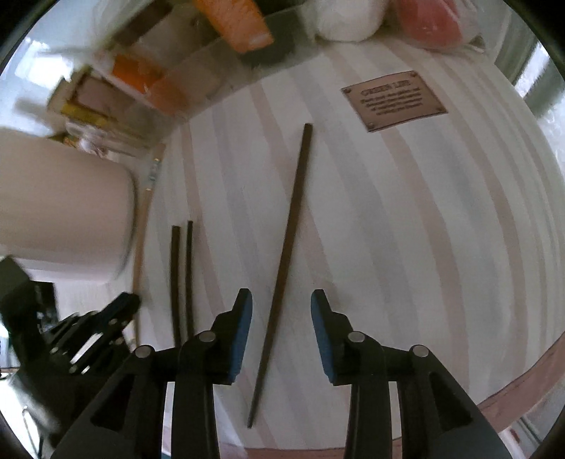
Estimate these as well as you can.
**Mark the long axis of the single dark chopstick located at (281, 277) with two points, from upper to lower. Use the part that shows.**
(310, 123) and (251, 428)

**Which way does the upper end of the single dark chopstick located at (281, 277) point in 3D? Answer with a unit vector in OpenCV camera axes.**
[0.19, -0.98, 0.05]

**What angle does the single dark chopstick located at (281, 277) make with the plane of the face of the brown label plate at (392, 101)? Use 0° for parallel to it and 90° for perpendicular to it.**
1 deg

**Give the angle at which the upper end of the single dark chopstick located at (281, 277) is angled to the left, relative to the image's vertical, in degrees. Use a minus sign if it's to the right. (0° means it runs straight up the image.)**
-11

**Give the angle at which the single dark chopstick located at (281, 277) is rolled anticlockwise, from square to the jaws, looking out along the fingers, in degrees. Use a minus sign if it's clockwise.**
-11

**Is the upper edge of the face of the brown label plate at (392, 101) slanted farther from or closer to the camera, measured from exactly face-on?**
farther

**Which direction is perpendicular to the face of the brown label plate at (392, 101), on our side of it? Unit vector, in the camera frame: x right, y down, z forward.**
[-0.32, -0.09, -0.94]

